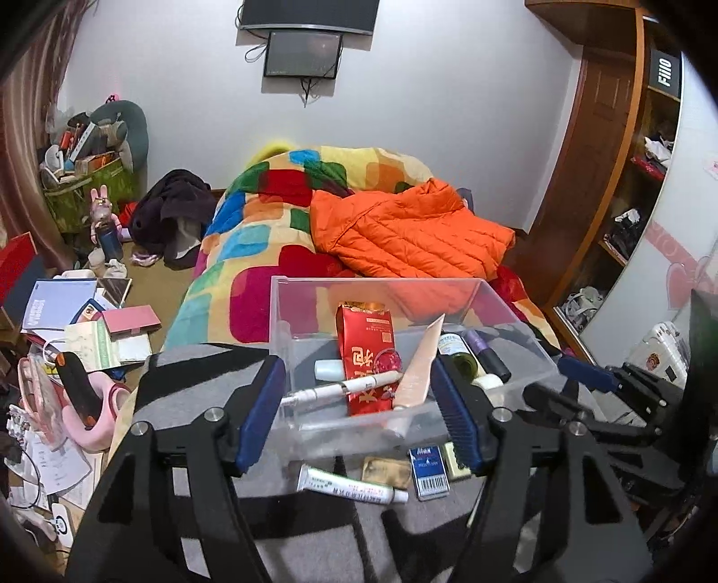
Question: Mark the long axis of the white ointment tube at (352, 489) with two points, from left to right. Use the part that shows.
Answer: (298, 474) and (407, 499)

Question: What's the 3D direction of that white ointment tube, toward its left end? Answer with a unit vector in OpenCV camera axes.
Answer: (-0.97, -0.25, 0.08)

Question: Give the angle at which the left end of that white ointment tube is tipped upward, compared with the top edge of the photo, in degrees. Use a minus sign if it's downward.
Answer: 13

